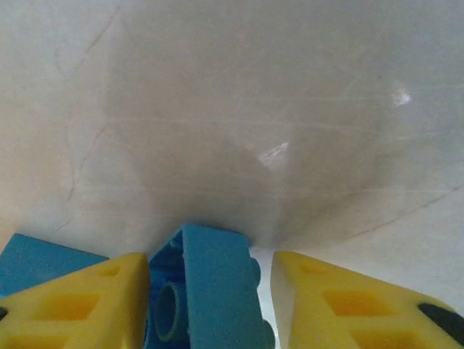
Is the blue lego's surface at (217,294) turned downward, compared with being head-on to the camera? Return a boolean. false
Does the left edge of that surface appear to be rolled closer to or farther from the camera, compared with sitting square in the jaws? closer
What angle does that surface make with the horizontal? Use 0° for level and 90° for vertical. 85°
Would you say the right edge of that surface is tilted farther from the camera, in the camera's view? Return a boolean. true
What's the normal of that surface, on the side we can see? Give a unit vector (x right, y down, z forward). (0.40, -0.68, -0.62)
